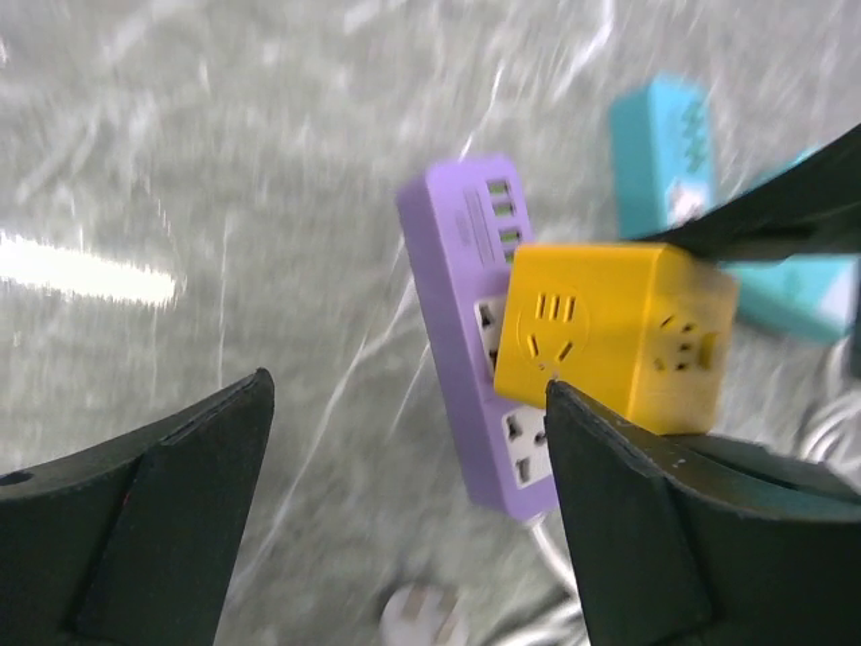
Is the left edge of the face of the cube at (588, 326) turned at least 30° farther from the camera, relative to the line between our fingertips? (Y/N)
Y
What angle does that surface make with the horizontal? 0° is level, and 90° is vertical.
78°
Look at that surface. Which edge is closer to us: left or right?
The right edge
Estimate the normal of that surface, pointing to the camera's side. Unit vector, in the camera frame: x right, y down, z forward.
x=-0.76, y=-0.10, z=-0.64
